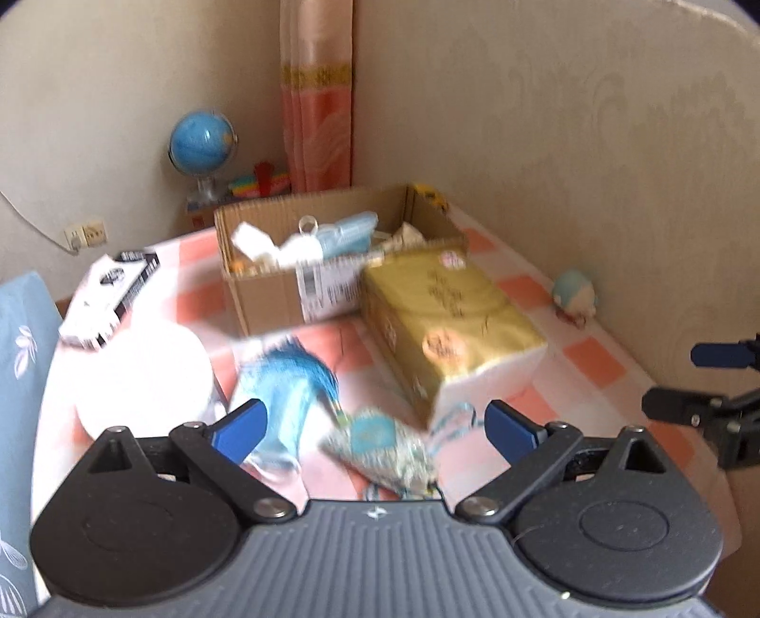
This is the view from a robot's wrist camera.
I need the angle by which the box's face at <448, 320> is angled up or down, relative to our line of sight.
47° up

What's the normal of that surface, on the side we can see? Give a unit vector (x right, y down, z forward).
x=0.05, y=-0.74, z=-0.67

